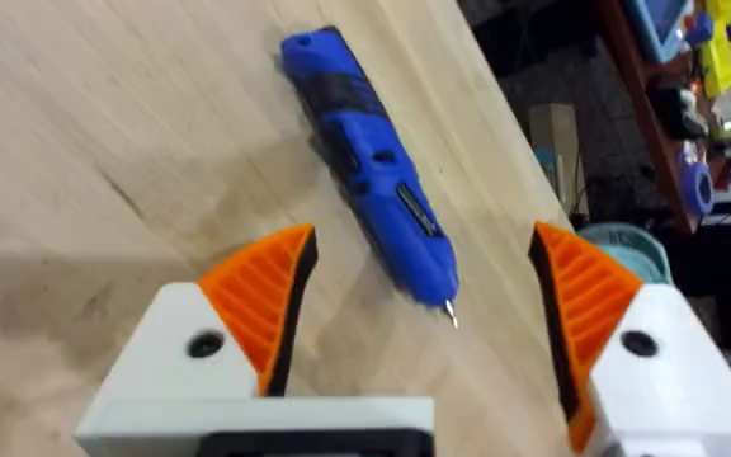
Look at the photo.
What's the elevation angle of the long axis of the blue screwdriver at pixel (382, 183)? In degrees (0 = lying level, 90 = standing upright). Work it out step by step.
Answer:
Ends: lower (458, 325); upper (301, 31)
Axis, upper to lower (right, down, forward): (0.46, 0.81, 0.35)
Up: (0.61, 0.10, -0.79)
Result: 5 deg.
